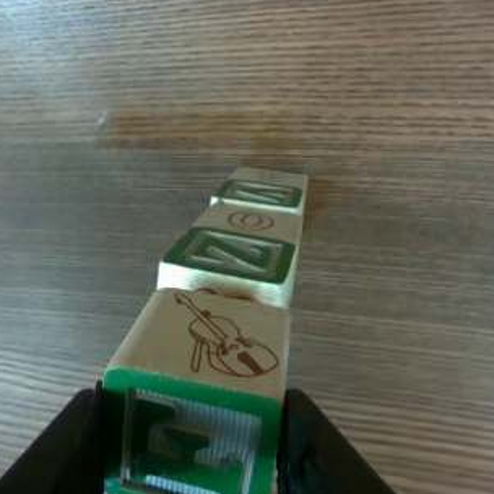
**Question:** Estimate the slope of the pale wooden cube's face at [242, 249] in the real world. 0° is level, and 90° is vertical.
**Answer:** 89 degrees

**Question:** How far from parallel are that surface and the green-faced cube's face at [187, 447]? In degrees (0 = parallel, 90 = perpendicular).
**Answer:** 81 degrees

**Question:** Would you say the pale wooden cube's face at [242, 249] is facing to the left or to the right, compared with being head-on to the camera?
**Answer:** right

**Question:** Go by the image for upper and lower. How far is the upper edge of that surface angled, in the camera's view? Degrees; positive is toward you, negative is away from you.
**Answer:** -68

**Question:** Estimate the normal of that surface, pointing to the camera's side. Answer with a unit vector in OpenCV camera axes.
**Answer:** x=0.10, y=-0.93, z=-0.36

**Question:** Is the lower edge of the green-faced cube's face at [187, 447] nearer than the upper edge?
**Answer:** no

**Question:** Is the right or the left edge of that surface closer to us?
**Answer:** the right edge

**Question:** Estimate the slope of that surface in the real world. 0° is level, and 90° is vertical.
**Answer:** 9 degrees

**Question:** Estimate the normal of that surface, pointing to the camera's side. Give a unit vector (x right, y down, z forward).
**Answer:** x=-0.11, y=0.20, z=-0.97

